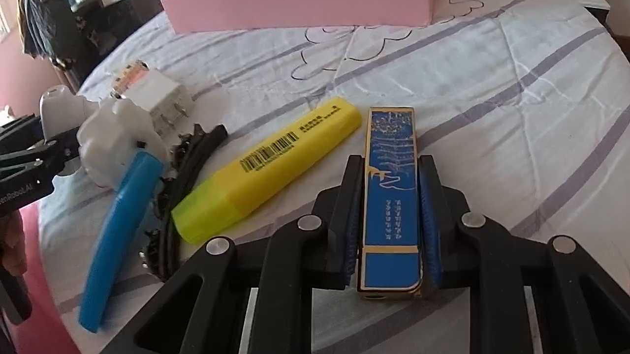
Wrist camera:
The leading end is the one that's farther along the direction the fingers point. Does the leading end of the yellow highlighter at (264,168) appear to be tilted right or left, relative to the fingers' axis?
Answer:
right
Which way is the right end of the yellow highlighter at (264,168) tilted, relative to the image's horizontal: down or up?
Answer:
up
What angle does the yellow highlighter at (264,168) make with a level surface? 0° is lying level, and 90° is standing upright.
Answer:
1 degree
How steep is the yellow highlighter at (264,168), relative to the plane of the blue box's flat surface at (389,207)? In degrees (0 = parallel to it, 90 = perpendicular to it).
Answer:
8 degrees
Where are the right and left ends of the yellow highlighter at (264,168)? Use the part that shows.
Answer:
(352,103) and (179,233)
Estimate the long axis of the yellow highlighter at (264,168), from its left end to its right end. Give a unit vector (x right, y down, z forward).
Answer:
(0.76, -0.62, 0.18)
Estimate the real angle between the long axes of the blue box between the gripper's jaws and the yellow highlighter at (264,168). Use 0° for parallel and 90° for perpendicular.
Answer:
43 degrees
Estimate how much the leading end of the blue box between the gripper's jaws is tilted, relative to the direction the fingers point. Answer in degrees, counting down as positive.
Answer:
-20
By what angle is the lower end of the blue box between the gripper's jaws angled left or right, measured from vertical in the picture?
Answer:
left by 1 degree
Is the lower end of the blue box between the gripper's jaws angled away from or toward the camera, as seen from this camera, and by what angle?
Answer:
toward the camera by 38 degrees
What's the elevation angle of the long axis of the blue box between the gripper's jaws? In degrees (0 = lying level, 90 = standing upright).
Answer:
6 degrees
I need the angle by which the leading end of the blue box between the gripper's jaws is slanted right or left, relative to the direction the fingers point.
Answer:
right by 1 degree
